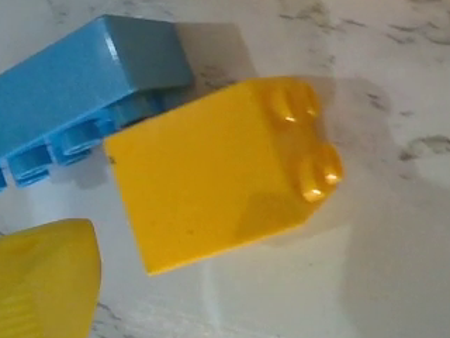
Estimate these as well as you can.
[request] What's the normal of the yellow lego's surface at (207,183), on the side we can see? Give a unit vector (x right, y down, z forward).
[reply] [-0.40, 0.17, -0.90]
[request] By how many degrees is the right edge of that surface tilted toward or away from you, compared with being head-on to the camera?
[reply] toward me by 26°
